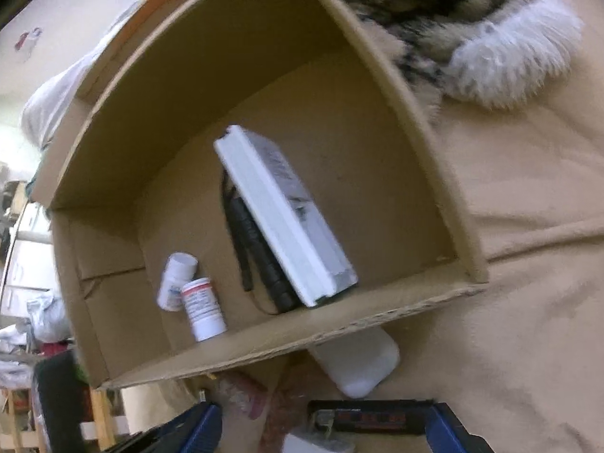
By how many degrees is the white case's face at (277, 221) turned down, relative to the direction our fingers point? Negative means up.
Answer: 2
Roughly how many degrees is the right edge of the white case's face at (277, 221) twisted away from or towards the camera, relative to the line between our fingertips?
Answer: towards the camera by 21°
